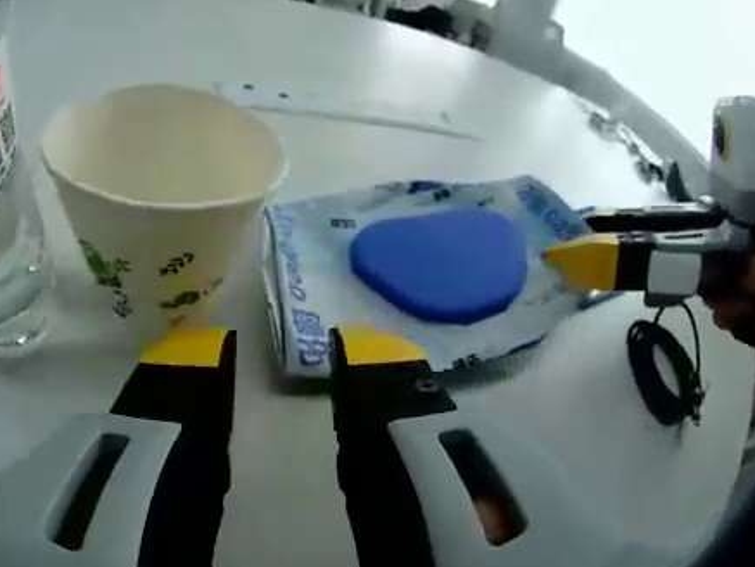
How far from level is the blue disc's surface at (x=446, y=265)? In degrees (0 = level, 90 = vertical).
10 deg
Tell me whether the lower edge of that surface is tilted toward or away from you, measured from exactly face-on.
toward
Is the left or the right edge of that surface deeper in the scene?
right
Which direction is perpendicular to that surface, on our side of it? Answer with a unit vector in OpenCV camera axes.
[0.24, -0.56, -0.79]
